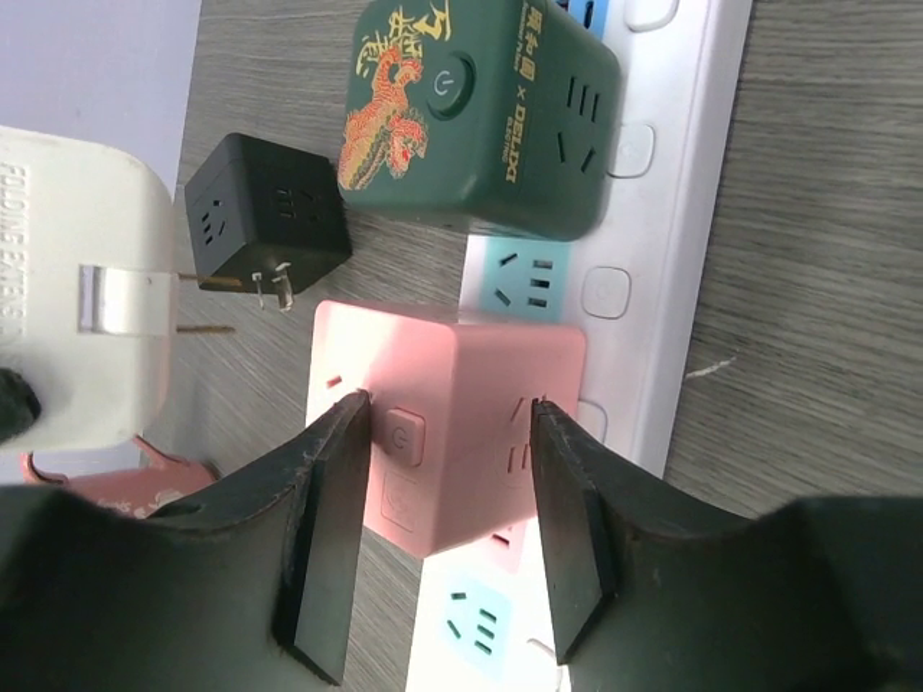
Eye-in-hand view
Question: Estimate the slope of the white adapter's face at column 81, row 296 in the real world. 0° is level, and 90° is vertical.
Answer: 70 degrees

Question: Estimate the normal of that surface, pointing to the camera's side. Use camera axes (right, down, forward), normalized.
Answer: x=0.46, y=0.18, z=-0.87

